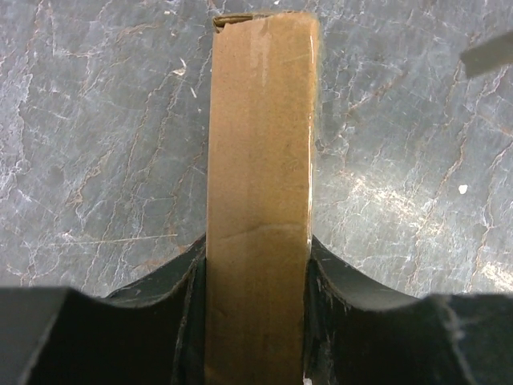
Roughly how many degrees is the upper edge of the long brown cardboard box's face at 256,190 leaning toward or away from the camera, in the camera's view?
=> toward by 2 deg
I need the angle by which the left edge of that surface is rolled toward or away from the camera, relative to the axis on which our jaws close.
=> away by 5 deg
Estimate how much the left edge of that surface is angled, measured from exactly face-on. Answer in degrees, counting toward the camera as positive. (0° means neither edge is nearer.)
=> -6
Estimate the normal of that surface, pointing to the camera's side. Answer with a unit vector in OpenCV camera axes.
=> [-0.11, 0.04, -0.99]
